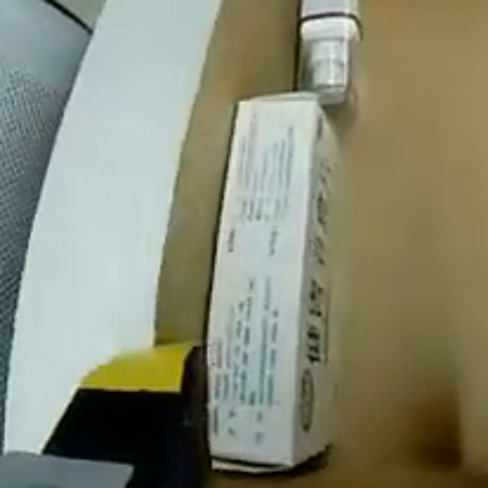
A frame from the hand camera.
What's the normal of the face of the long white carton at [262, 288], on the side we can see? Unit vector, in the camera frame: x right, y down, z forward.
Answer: x=-0.30, y=-0.28, z=-0.91
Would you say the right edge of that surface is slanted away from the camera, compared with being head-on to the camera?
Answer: No.
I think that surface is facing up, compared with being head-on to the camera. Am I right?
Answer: Yes.
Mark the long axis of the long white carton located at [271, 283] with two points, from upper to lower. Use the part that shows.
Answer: [280, 93] and [271, 470]
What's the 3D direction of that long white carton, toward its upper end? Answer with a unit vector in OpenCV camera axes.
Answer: x=0.06, y=-0.97, z=0.24
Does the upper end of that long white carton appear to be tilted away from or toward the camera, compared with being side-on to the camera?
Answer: Away.
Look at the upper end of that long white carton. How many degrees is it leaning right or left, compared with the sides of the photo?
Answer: Right by 1 deg.
